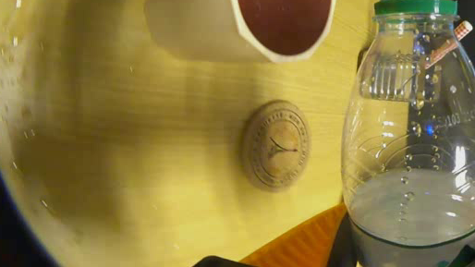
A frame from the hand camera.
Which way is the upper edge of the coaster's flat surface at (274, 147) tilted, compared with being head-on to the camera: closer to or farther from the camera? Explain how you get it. Normal (right, down, forward): [0.61, 0.10, -0.79]
Result: Closer to the camera
